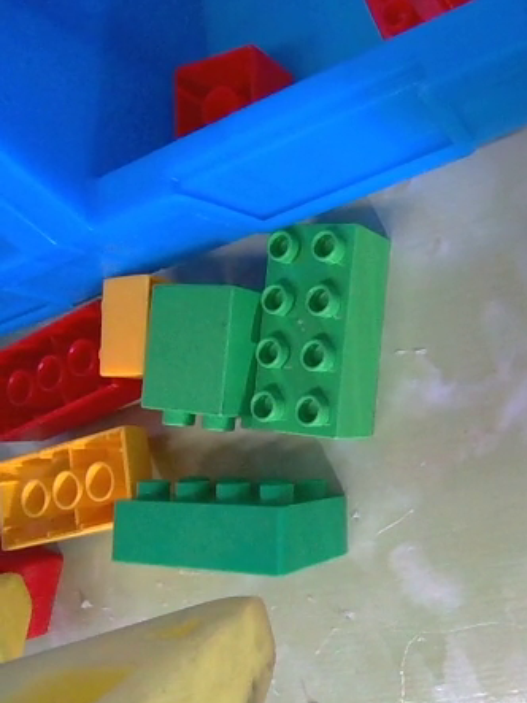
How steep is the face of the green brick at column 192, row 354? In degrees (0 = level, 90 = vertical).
1°.
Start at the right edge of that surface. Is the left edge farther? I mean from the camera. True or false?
True.
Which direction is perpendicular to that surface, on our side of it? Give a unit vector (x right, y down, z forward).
(-0.65, -0.08, -0.76)
